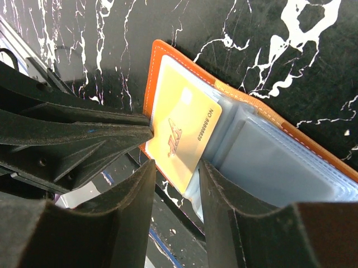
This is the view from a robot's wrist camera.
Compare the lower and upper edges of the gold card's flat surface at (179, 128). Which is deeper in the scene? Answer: The lower edge.
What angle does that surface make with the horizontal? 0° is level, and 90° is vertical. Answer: 7°.
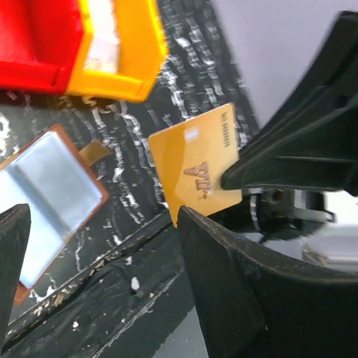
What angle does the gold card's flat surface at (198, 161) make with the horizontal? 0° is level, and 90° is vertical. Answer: 50°.
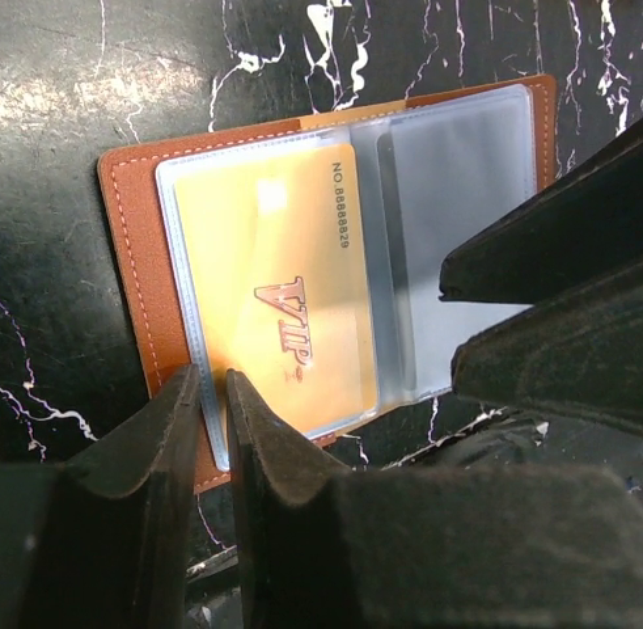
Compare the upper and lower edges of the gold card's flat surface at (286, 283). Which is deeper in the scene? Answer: The lower edge.
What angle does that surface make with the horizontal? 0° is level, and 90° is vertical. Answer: 5°.
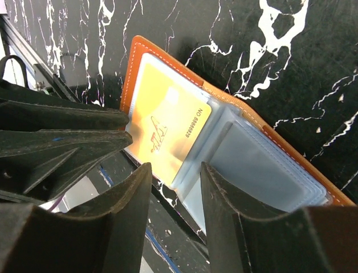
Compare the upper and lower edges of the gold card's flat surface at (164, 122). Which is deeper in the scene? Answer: The lower edge.
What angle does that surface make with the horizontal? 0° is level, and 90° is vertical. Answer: 10°.
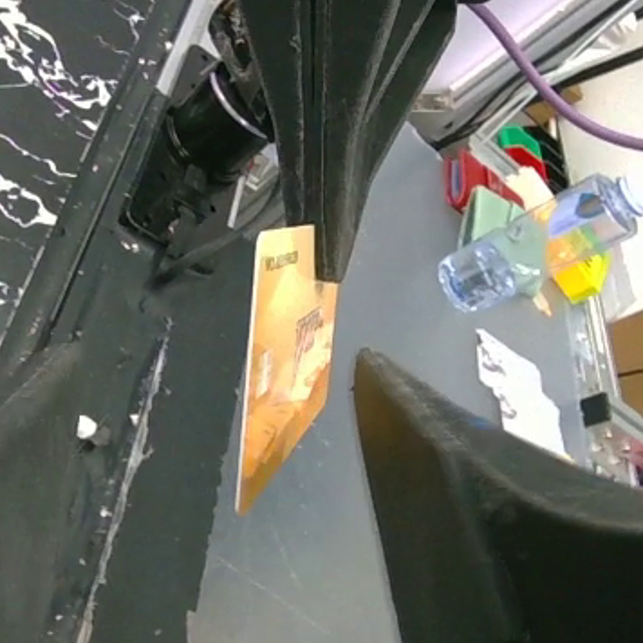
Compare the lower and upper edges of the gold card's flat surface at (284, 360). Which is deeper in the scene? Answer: The lower edge.
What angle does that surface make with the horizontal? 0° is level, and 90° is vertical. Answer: 43°.
